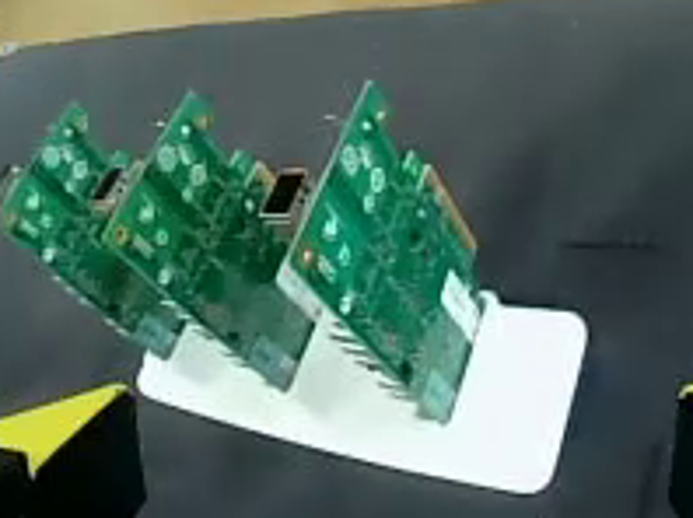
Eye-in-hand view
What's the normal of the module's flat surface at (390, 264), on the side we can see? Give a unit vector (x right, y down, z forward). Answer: x=0.83, y=0.07, z=-0.55
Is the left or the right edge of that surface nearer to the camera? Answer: the left edge
